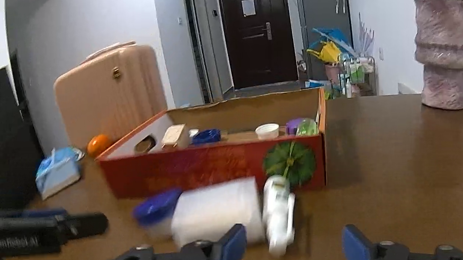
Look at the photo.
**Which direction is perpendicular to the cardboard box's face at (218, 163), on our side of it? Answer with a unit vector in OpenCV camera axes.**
(-0.28, 0.40, -0.87)

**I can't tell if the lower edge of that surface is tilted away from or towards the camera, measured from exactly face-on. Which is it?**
away

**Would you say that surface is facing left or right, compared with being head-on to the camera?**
left

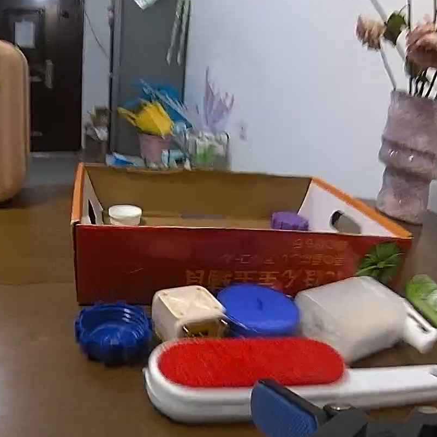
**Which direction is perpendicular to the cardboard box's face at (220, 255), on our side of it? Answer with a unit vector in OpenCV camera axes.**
(0.28, 0.34, -0.90)

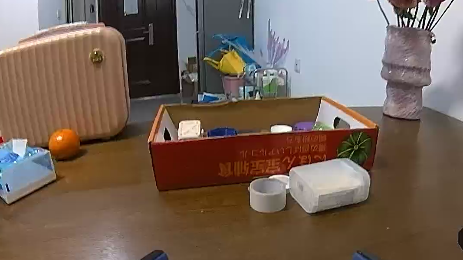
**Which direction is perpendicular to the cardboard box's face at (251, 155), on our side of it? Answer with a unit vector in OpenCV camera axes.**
(0.12, 0.33, -0.94)

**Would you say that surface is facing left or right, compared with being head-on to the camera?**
right

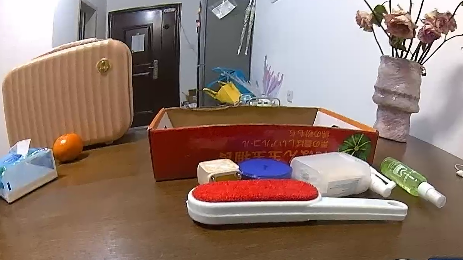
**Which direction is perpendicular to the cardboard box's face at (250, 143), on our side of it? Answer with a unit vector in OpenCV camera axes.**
(0.14, 0.20, -0.97)

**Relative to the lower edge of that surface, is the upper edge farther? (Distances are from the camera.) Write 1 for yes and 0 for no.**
0

